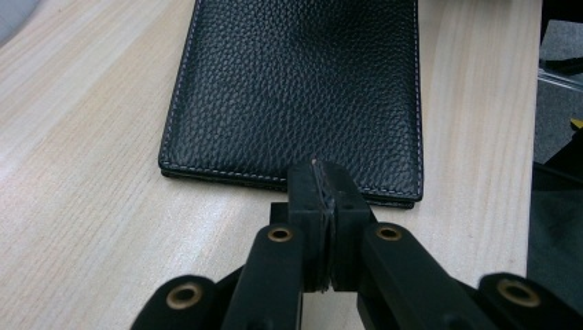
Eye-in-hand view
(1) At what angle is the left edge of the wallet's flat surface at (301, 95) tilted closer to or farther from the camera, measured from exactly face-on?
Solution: Closer by 6°
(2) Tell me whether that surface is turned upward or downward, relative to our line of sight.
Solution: Up
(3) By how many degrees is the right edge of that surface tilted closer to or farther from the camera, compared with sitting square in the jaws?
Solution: Farther by 3°
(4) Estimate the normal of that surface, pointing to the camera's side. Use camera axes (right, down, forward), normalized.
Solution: (0.06, -0.36, -0.93)
